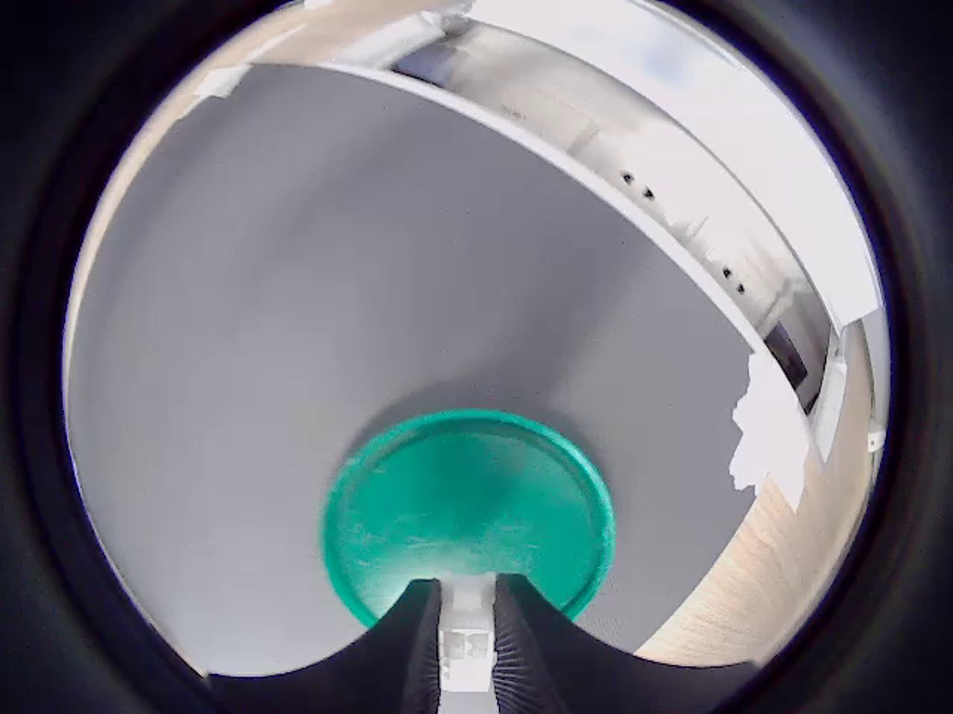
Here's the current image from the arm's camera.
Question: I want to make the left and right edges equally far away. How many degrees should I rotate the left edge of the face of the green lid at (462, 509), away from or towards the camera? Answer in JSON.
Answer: {"turn": "away", "degrees": 3}

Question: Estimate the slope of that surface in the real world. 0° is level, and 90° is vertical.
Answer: 1 deg.

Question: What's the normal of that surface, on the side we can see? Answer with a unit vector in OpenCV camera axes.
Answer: (0.08, -0.06, -0.99)

